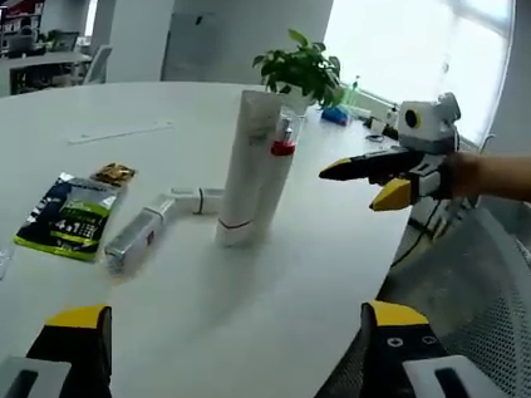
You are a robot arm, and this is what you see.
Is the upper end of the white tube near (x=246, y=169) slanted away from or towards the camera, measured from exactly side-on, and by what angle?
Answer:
27 degrees towards.
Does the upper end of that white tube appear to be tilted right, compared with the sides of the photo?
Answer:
Yes.
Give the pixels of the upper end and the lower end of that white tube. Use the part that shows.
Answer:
(x=262, y=91) and (x=230, y=247)
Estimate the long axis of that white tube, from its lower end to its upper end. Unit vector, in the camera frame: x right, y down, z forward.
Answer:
[0.22, -0.84, -0.49]
